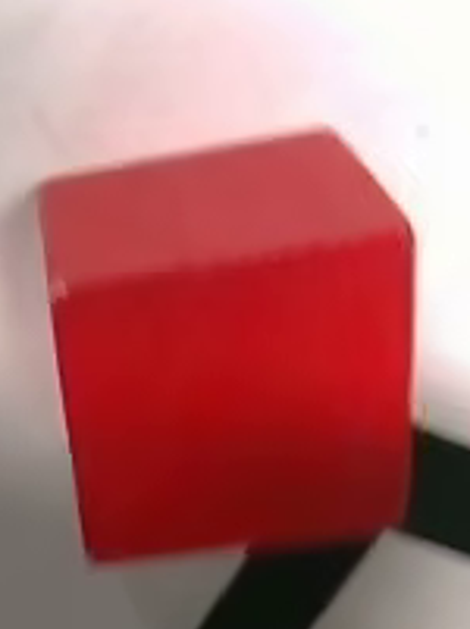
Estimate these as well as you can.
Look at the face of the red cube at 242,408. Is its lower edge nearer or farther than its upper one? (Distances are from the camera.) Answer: Farther
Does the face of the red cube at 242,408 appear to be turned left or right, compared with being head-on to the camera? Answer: Right
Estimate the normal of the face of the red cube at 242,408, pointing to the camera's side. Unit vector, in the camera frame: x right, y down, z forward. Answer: x=0.19, y=0.35, z=-0.92
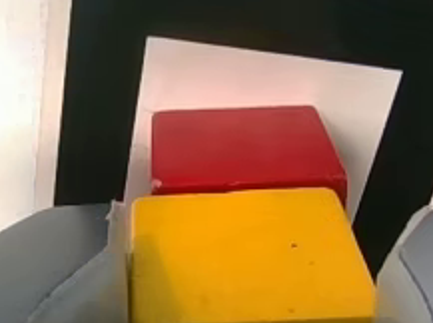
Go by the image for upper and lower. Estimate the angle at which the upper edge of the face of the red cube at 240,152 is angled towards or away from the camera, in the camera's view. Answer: Away from the camera by 64°
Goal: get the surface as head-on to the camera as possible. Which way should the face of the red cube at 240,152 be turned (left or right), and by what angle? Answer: 0°
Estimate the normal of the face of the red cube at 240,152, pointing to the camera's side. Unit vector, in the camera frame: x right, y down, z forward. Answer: x=-0.02, y=-0.89, z=-0.45
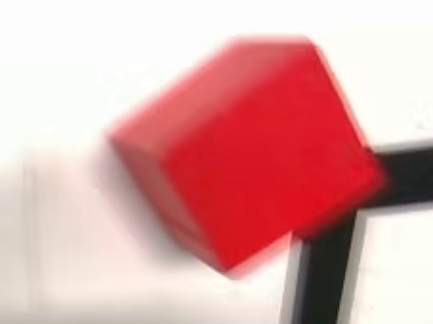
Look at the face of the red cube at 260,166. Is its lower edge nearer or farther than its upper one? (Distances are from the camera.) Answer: Farther
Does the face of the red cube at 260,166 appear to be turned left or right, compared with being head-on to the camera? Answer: Right
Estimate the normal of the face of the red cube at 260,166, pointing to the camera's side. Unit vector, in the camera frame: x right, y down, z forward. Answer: x=0.39, y=0.12, z=-0.91
